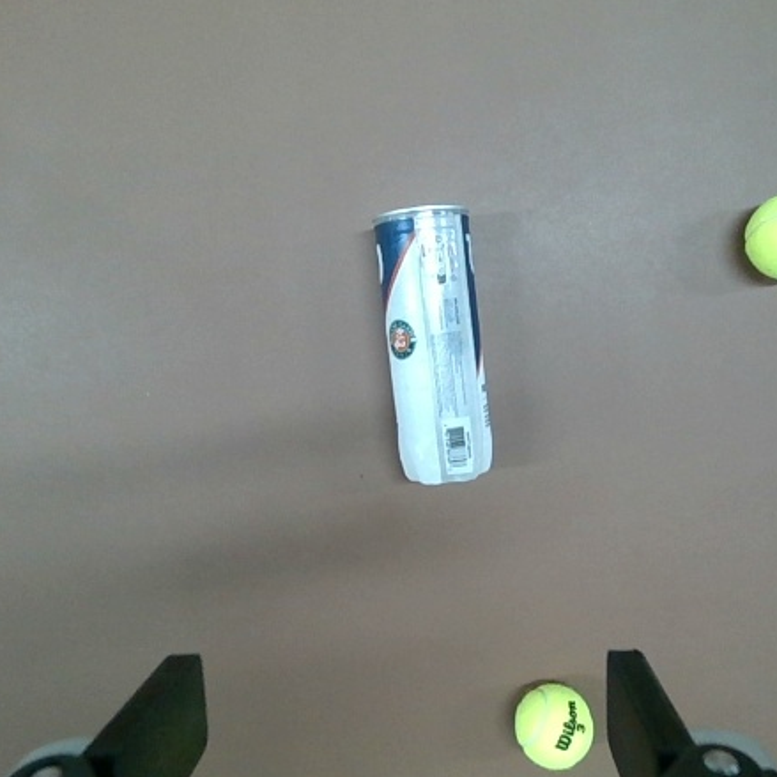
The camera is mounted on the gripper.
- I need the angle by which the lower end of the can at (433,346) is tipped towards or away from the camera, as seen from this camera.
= 4 degrees away.
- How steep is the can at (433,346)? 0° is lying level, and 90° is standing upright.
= 0 degrees.
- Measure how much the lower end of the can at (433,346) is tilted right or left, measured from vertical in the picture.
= 6 degrees right.
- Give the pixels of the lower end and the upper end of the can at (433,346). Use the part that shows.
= (448,482) and (417,206)
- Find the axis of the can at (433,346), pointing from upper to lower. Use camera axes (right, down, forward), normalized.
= x=0.12, y=0.98, z=0.13
